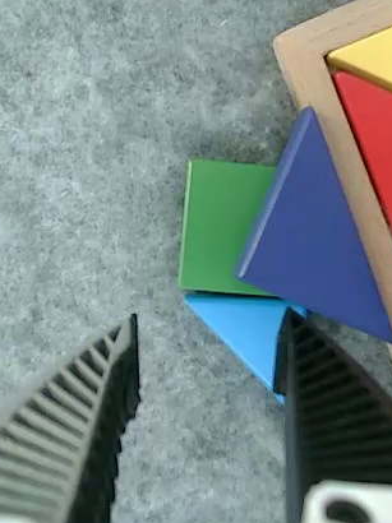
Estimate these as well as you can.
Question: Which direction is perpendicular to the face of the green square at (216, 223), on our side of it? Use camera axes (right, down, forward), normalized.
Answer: (0.09, -0.05, -0.99)

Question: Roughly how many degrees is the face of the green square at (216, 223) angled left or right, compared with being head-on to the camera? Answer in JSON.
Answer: {"direction": "right", "degrees": 8}

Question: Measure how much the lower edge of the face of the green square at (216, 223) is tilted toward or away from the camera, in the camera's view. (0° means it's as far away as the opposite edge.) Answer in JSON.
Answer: {"direction": "toward", "degrees": 7}

